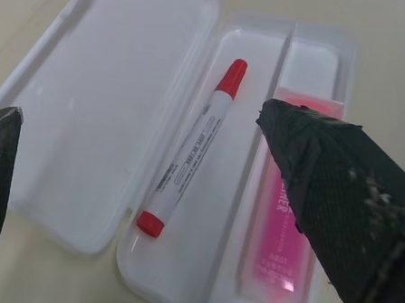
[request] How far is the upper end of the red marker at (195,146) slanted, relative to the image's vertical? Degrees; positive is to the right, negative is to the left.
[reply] 30
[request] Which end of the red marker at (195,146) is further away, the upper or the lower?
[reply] The upper end.
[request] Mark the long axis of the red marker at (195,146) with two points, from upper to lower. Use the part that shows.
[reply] (243,60) and (145,233)
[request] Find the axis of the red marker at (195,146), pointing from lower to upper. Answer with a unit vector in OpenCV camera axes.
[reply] [0.44, -0.79, 0.42]
